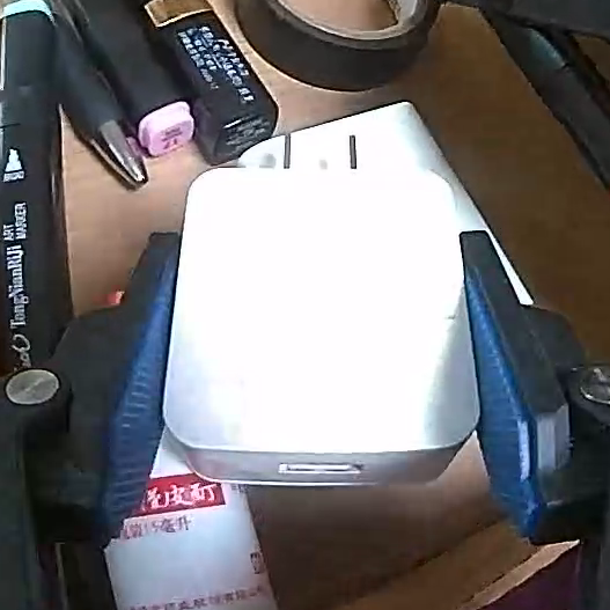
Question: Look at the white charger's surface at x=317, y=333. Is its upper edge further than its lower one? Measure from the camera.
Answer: Yes.

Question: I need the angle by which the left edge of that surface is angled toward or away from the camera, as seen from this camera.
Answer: Toward by 2°.

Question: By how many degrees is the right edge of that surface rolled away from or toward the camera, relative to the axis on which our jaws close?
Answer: Away by 1°.

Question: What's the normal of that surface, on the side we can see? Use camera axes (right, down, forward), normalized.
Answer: x=0.02, y=-0.32, z=-0.95

